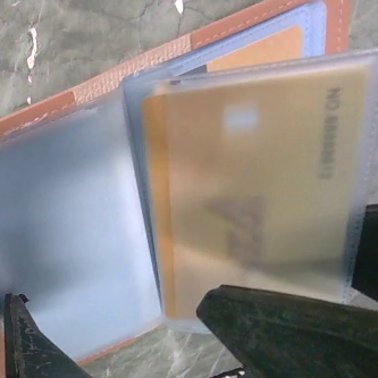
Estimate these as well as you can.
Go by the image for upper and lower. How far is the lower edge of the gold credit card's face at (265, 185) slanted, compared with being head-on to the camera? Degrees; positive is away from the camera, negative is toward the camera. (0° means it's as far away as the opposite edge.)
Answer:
24
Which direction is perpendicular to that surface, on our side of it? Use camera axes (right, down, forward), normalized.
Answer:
x=-0.15, y=0.42, z=-0.90
